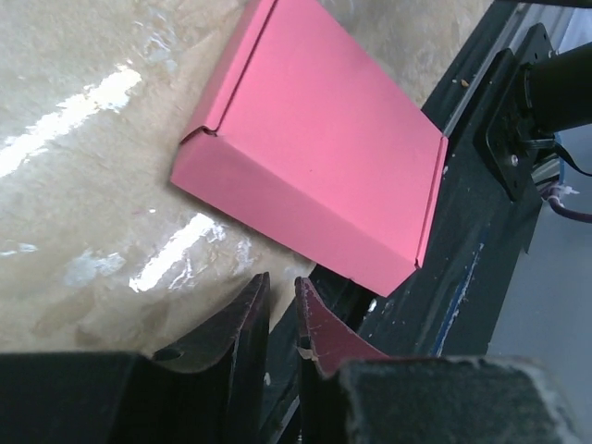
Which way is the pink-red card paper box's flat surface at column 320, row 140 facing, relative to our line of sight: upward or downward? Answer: Upward
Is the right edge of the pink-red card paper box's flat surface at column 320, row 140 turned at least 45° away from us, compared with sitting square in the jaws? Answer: No
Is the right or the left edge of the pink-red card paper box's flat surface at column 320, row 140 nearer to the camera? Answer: The left edge
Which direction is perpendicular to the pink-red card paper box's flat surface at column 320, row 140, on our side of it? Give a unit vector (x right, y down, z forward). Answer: [0.60, -0.09, -0.80]
